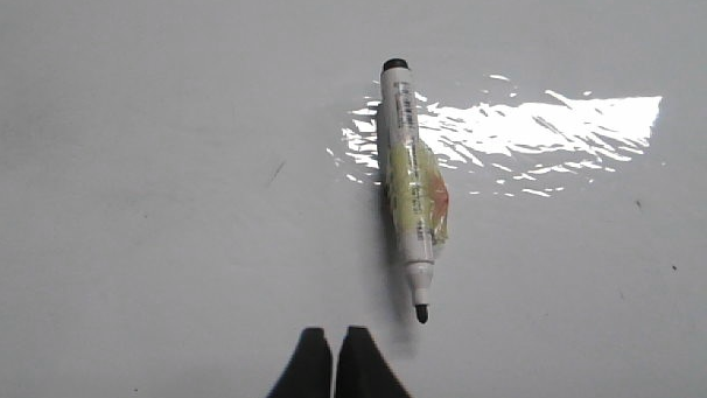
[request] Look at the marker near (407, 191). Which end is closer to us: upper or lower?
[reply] lower
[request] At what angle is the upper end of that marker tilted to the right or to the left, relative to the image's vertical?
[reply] left by 7°
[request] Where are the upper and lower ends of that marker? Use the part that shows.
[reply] (390, 59) and (424, 322)
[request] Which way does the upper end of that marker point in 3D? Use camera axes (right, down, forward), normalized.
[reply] x=-0.09, y=-0.93, z=0.35
